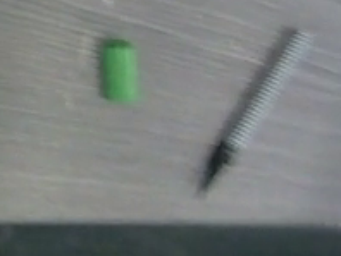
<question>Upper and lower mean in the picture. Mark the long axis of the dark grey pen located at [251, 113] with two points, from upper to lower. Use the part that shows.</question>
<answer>[305, 31] and [201, 190]</answer>
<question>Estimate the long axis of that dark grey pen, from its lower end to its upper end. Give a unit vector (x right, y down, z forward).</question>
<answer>[0.45, -0.81, 0.37]</answer>
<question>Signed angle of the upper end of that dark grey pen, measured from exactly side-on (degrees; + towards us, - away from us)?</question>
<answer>-25</answer>
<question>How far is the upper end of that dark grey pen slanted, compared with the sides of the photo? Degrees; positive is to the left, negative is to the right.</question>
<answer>-33</answer>
